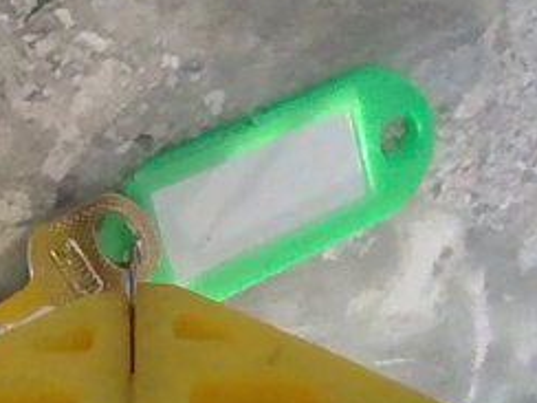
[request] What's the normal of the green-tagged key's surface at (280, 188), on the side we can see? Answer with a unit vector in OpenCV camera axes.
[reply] [0.50, 0.40, -0.77]
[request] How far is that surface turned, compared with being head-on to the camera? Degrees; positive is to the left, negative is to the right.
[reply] -34
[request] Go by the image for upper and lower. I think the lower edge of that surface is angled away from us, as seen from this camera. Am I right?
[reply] yes
